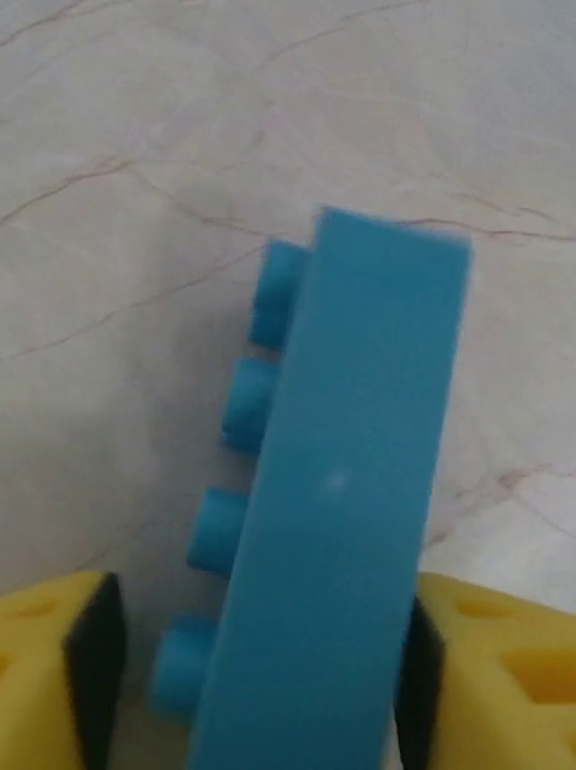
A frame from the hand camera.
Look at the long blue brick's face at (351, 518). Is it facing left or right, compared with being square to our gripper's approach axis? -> right
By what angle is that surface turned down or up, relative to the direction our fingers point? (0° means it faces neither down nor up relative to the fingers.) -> 36° up
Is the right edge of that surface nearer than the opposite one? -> no
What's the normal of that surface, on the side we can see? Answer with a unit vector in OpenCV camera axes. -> (0.17, -0.12, -0.98)
